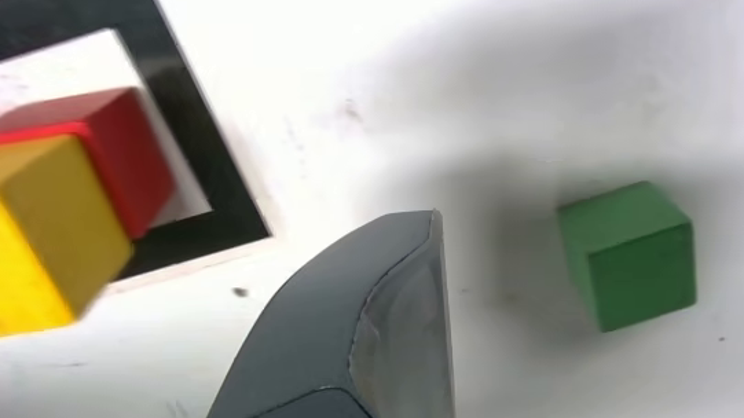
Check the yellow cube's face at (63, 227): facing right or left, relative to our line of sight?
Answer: right
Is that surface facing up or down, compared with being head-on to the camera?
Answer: up
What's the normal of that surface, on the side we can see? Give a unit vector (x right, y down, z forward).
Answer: x=0.98, y=-0.16, z=-0.12
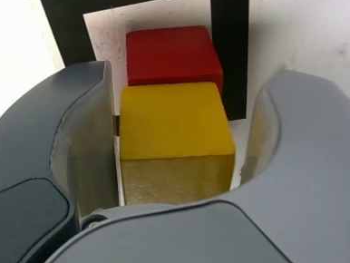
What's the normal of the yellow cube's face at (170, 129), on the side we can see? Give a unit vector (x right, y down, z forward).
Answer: x=0.03, y=-0.67, z=-0.75
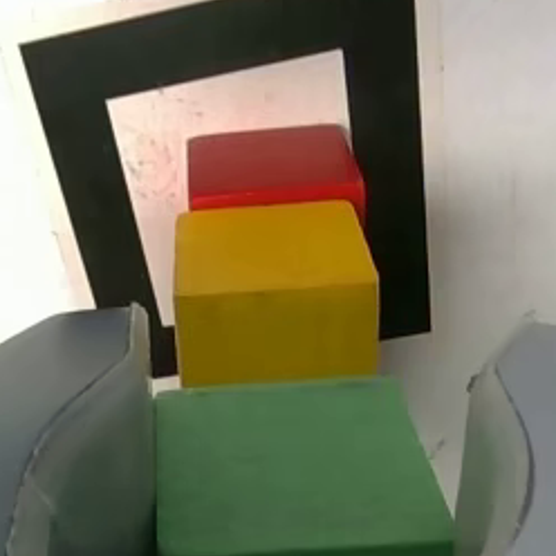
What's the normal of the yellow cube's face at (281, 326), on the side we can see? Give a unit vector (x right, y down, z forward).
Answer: x=0.06, y=0.35, z=-0.93
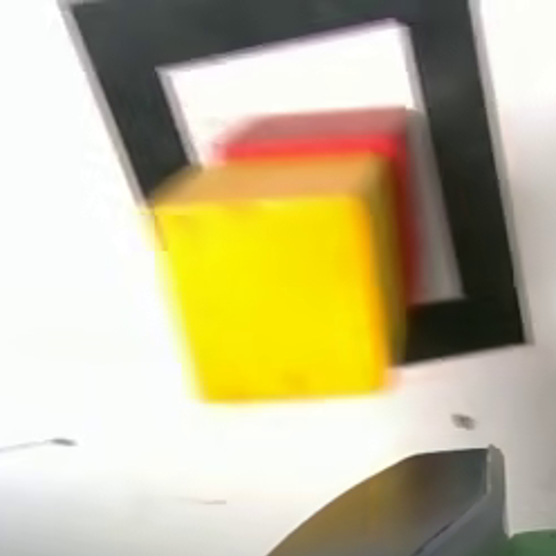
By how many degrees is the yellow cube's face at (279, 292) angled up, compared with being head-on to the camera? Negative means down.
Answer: -18
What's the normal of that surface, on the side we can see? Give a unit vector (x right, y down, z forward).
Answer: x=-0.21, y=0.29, z=-0.93
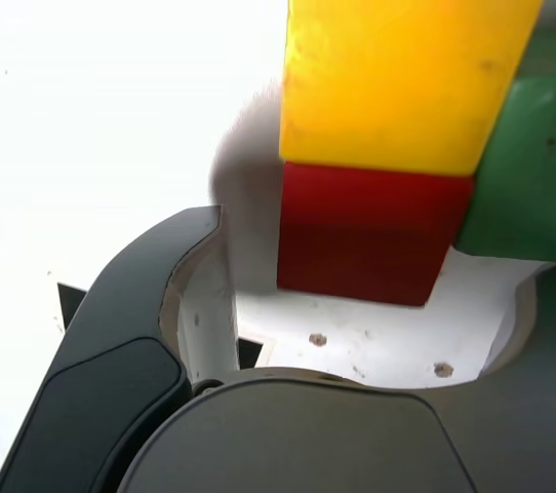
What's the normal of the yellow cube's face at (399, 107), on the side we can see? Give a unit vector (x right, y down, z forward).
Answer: x=-0.12, y=0.60, z=-0.79
